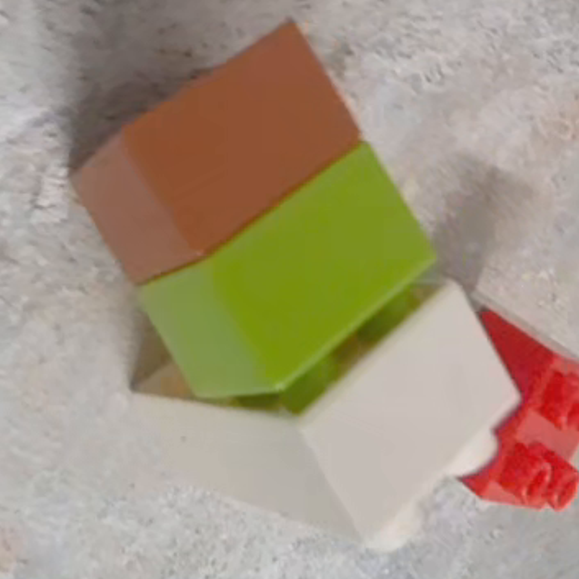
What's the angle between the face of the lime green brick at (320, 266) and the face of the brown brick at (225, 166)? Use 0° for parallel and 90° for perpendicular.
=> 7°
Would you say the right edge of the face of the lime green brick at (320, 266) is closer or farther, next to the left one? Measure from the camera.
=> Farther
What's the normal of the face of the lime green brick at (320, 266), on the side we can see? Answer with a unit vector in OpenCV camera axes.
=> (0.35, 0.00, -0.94)
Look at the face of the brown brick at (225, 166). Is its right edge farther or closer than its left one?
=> Farther
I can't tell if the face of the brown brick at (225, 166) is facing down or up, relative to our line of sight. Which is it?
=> Up
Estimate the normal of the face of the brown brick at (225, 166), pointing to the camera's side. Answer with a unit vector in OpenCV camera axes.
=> (0.27, -0.09, -0.96)
